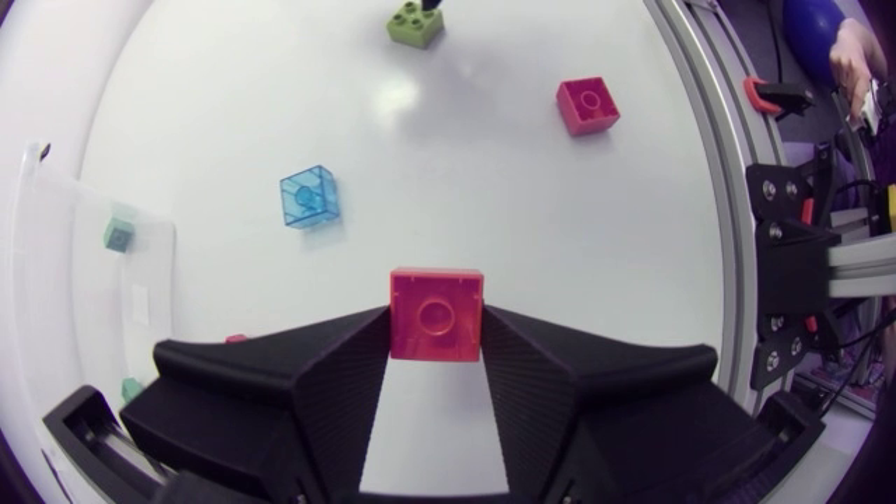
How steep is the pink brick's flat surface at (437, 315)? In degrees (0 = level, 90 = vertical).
9°.

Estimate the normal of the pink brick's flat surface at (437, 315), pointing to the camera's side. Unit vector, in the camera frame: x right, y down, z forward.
[0.02, 0.07, -1.00]

